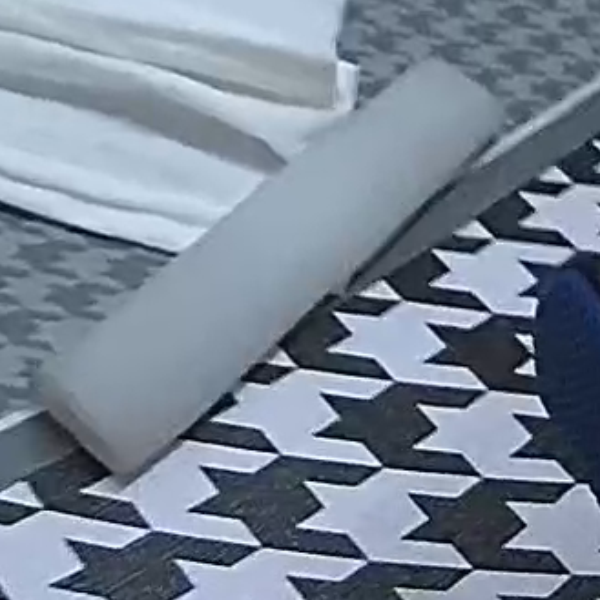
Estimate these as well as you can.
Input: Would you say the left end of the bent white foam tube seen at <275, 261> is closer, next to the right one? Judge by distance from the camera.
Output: Yes
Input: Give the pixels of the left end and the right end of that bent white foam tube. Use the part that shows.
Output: <70, 436> and <470, 75>
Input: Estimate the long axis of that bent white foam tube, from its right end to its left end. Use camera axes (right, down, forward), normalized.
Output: (-0.63, 0.60, -0.50)
